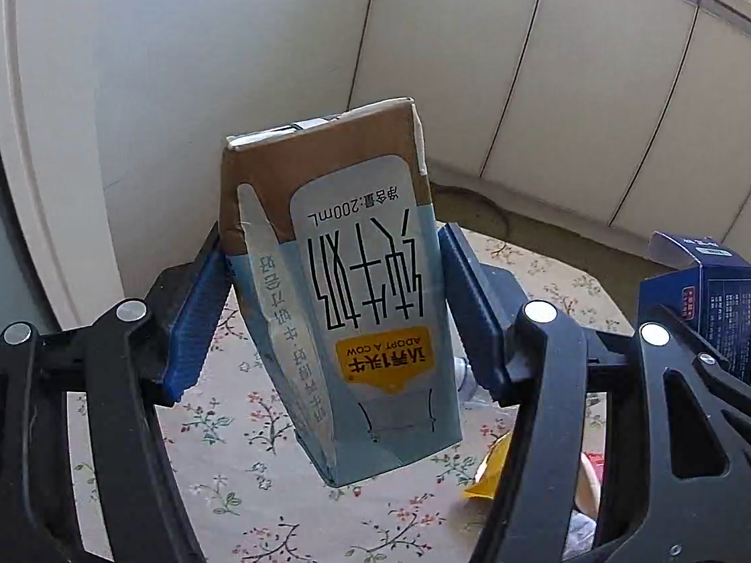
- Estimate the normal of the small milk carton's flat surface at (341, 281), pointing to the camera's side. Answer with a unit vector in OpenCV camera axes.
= x=0.20, y=0.39, z=-0.90
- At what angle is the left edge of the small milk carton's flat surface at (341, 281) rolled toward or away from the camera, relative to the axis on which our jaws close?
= 6 degrees toward
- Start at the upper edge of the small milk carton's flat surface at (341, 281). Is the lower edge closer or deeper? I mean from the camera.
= deeper
